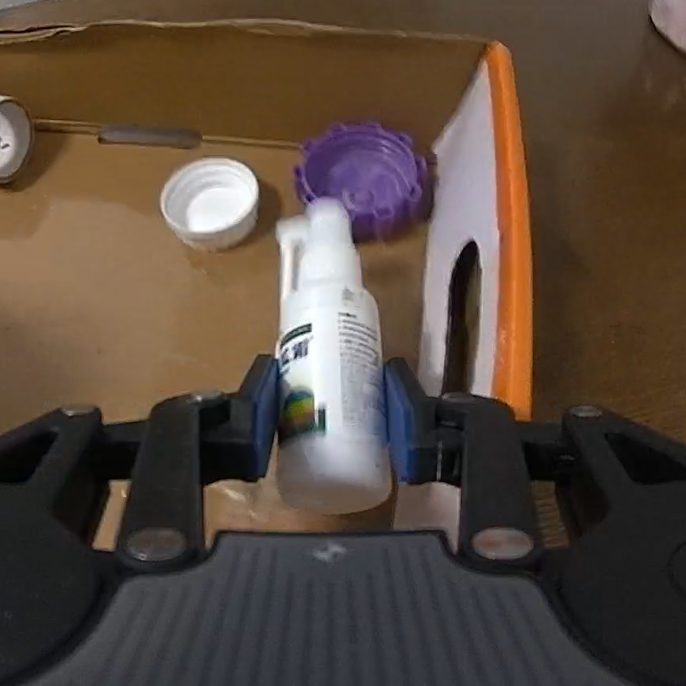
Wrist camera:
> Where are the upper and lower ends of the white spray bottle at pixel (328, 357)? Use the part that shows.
(316, 199) and (341, 514)
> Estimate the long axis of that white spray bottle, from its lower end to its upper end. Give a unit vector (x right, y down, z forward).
[-0.08, -0.82, 0.56]
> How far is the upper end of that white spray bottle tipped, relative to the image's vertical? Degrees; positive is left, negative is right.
5
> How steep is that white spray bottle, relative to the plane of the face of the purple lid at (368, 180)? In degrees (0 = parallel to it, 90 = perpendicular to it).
15 degrees.
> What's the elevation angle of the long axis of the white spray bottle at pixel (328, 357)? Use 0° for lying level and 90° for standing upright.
8 degrees.
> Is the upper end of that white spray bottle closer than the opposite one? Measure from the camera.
No.
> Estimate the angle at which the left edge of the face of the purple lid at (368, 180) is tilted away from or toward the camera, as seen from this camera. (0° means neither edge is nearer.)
Away from the camera by 1 degree.
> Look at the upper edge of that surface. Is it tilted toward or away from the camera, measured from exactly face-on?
Away from the camera.
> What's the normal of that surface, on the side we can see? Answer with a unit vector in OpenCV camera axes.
[-0.05, -0.33, -0.94]
